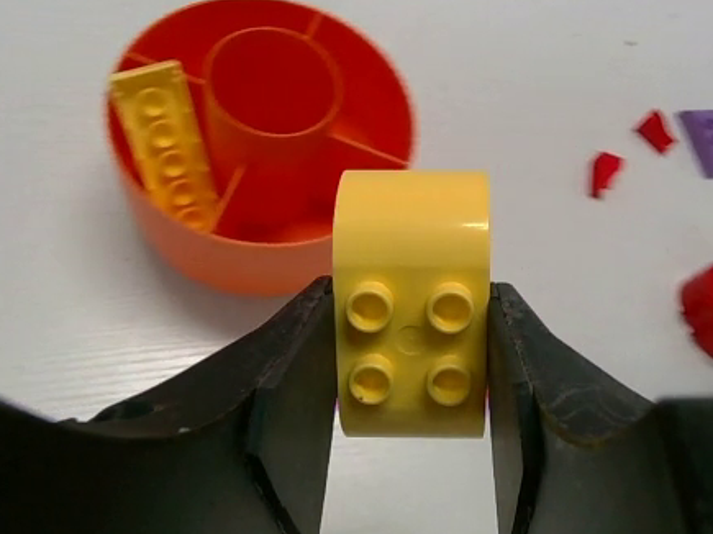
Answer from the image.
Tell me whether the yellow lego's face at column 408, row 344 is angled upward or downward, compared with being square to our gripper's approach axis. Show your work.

Normal (right, down, forward): (-0.12, 0.31, -0.94)
Fingers: (0.08, -0.82, 0.57)
Result: Up

